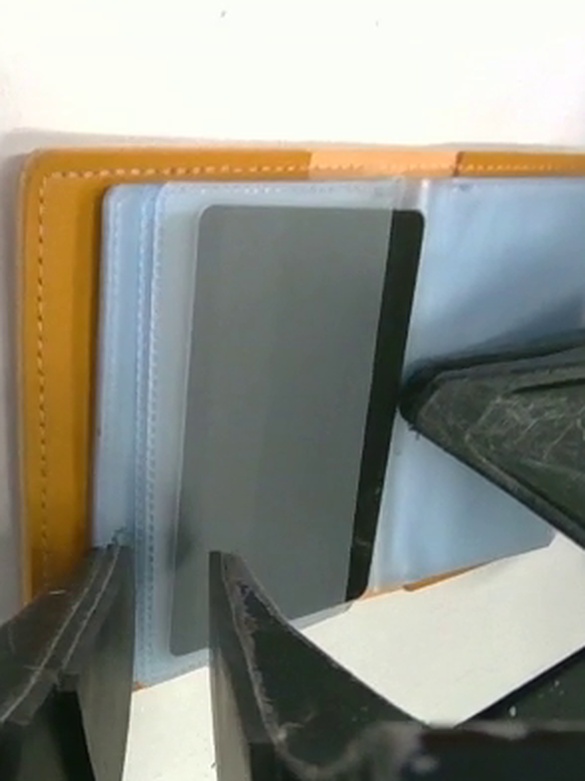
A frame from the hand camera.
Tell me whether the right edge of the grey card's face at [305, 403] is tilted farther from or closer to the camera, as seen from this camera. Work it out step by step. Normal (right, down, forward): [0.67, 0.23, -0.71]
Result: Farther.
